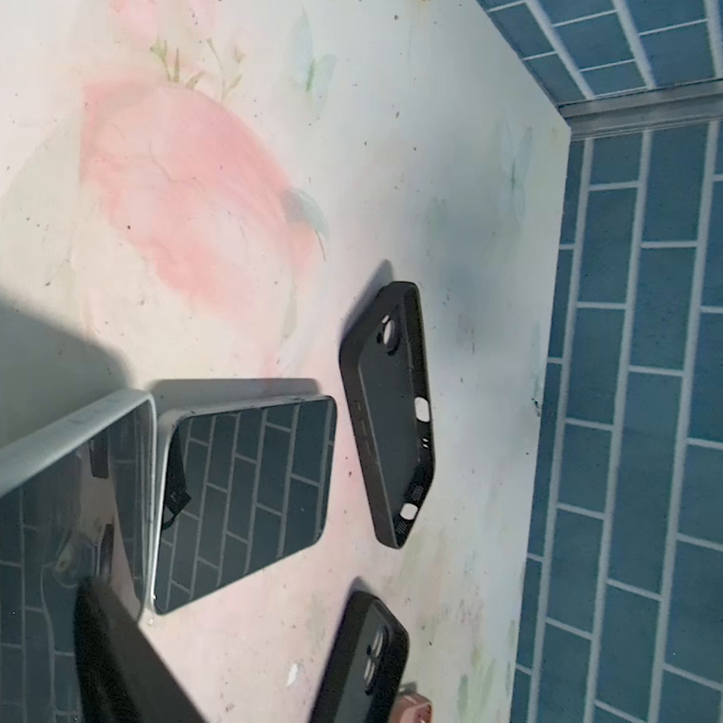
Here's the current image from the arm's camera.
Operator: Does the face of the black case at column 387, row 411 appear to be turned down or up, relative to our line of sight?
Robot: down
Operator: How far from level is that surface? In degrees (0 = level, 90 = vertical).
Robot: 1°
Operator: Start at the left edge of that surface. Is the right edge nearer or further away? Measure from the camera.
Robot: further away
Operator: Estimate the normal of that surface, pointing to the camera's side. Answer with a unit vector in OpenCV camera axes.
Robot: [0.94, 0.13, -0.31]
